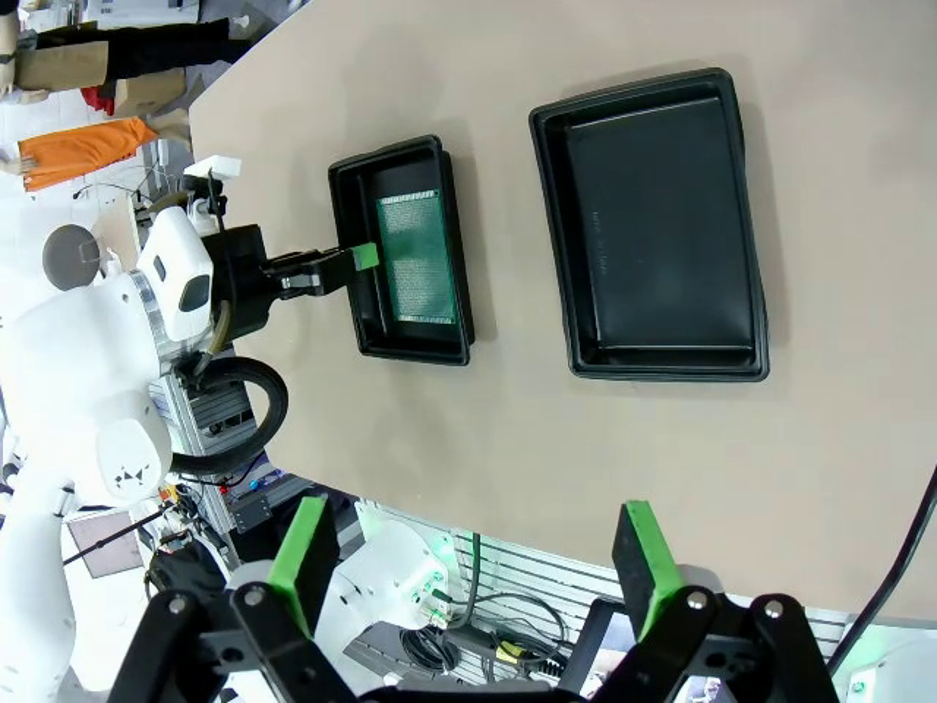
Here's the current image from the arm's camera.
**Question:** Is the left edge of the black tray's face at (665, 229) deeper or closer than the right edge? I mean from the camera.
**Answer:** Deeper.

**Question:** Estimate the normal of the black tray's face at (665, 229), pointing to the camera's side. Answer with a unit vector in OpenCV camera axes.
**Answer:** x=-0.60, y=0.29, z=-0.75

